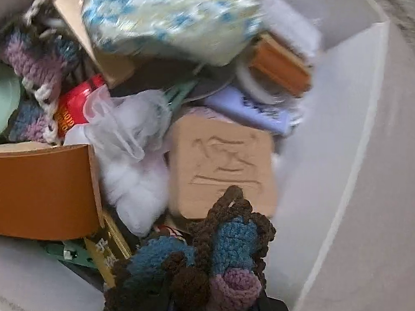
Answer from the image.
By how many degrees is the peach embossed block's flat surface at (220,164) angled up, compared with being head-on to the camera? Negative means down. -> 12
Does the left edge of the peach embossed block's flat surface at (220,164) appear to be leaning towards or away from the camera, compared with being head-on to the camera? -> Towards
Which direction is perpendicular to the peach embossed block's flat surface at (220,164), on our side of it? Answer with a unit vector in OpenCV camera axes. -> [0.48, -0.20, -0.85]
